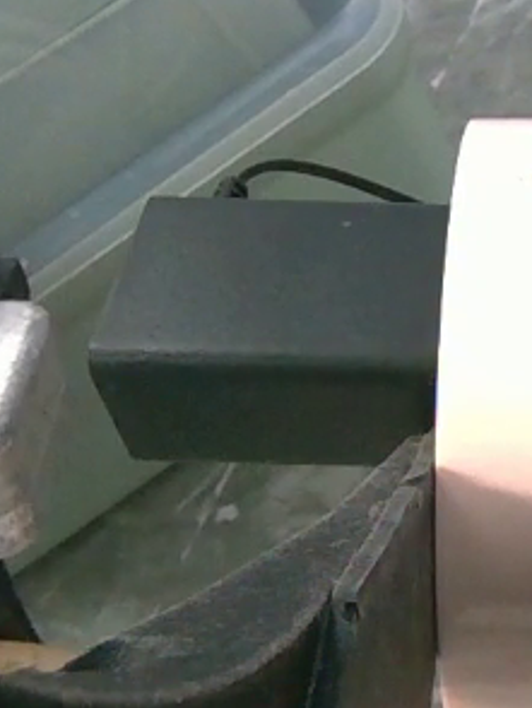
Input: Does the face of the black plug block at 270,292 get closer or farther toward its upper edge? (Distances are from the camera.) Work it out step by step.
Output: Normal (right, down, forward): x=-0.23, y=-0.53, z=-0.81
Result: farther
